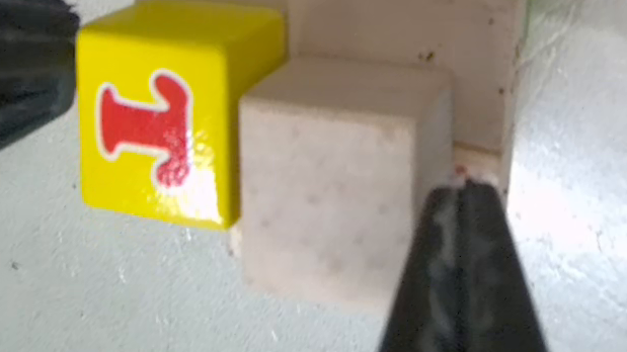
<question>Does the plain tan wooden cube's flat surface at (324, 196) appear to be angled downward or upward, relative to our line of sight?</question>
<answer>Down</answer>
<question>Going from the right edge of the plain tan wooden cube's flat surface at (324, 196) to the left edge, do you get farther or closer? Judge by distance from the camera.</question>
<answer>Farther</answer>
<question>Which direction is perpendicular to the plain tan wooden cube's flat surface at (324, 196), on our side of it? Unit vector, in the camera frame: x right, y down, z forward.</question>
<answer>(-0.40, 0.46, -0.79)</answer>
